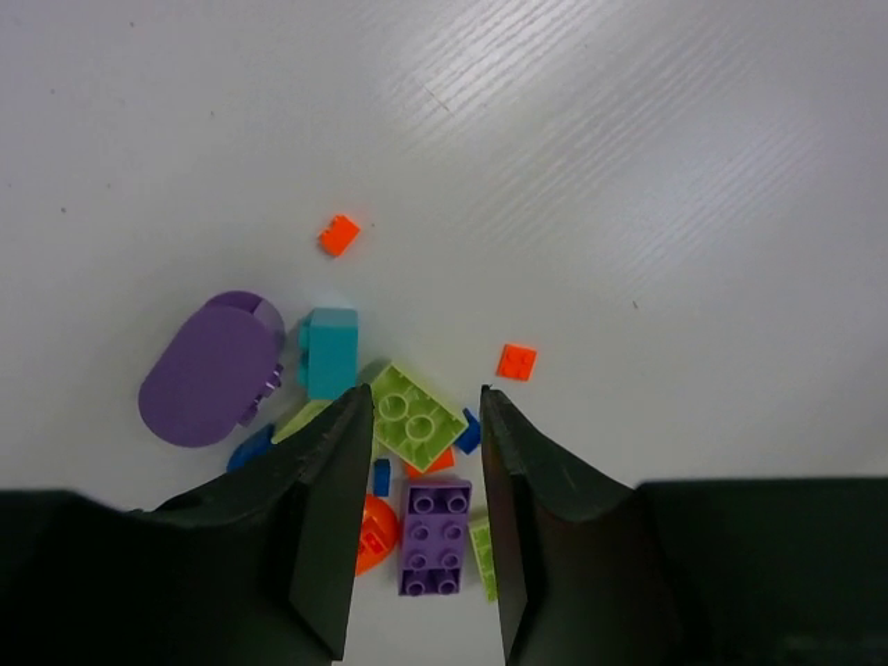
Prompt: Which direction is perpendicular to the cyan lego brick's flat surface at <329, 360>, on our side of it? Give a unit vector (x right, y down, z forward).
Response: [0.18, 0.26, -0.95]

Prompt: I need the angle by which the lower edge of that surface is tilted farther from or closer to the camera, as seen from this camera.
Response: Farther from the camera by 18 deg

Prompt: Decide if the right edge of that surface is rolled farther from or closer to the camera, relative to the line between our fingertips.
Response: Farther from the camera

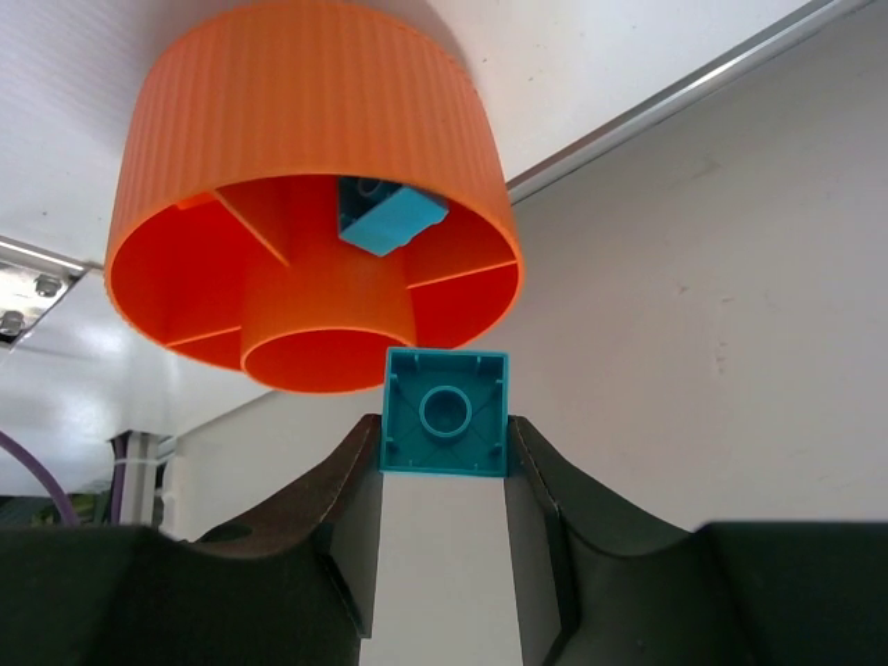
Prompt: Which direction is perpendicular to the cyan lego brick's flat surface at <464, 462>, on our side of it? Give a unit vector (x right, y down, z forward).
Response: [-0.05, -0.42, -0.91]

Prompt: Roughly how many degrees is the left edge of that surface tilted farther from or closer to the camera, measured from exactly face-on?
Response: Farther from the camera by 1 deg

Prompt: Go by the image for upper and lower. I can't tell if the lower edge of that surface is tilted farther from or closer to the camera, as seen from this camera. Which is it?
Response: Closer to the camera

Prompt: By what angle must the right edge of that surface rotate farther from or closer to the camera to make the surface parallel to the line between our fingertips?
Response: Turn it farther from the camera by 2 deg

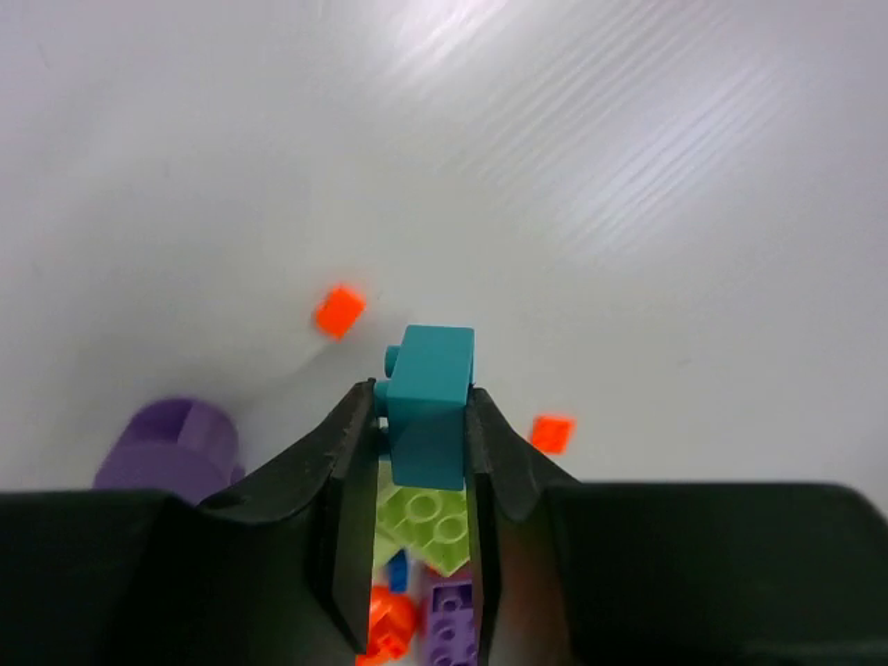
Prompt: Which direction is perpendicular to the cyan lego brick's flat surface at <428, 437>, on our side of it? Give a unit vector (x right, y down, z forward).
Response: [-0.10, 0.53, -0.84]

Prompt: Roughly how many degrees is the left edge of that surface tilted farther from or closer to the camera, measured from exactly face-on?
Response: Farther from the camera by 9 deg

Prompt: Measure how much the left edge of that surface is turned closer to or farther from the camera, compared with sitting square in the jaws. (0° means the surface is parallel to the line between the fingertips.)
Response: Farther from the camera by 6 deg

